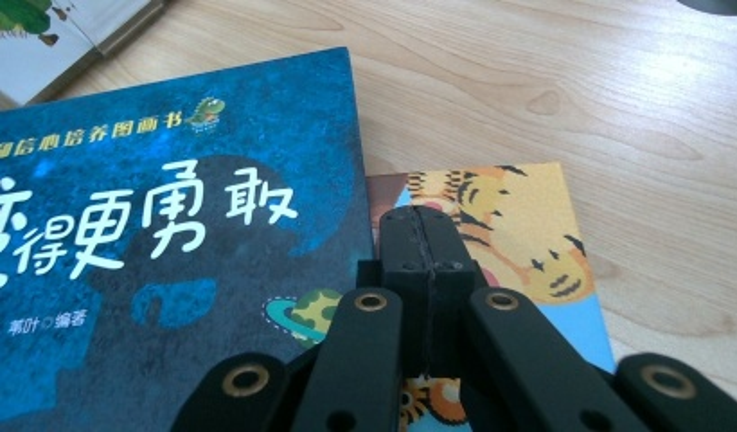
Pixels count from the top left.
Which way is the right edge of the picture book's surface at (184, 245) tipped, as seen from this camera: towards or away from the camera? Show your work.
Normal (right, down, forward): (-0.13, -0.45, -0.88)
Result: towards
